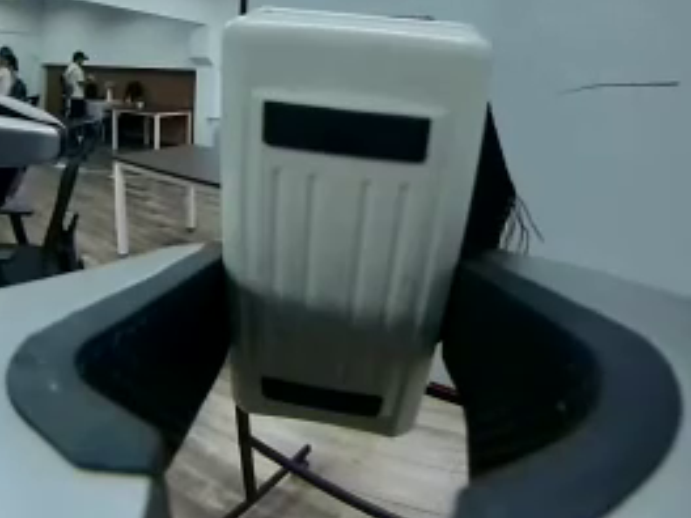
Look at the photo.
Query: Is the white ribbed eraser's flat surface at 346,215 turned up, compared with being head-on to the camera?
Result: no
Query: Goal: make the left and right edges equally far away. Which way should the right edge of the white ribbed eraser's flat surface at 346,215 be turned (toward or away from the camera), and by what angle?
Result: turn it away from the camera by 4 degrees
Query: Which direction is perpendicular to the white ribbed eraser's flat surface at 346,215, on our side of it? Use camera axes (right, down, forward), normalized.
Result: (-0.07, 0.57, -0.82)
